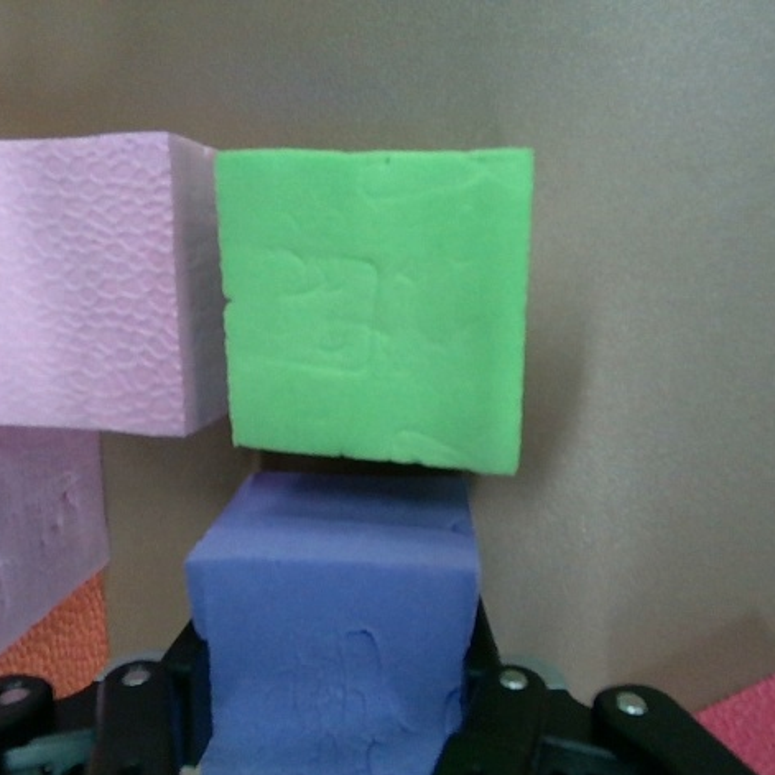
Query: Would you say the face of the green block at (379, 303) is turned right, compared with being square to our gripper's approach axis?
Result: No.
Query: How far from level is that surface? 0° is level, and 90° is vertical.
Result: 1 deg.
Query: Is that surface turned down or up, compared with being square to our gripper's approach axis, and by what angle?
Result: Down by 7 deg.
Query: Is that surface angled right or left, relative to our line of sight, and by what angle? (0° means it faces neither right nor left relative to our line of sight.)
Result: Left by 11 deg.
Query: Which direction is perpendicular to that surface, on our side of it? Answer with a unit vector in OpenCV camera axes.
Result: [-0.18, 0.18, -0.97]
